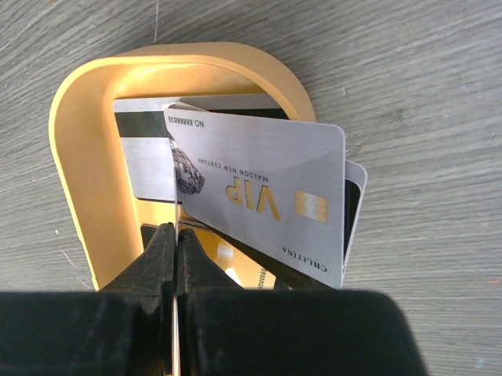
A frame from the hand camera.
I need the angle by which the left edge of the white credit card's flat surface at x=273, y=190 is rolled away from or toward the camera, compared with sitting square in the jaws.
53 deg away from the camera.
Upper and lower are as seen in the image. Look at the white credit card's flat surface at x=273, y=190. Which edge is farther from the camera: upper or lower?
The lower edge.
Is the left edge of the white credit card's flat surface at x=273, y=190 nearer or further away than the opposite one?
Further away.
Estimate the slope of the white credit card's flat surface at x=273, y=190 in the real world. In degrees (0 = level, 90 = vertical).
31 deg.
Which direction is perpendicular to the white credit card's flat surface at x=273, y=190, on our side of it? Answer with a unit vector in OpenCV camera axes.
(-0.68, 0.33, -0.66)
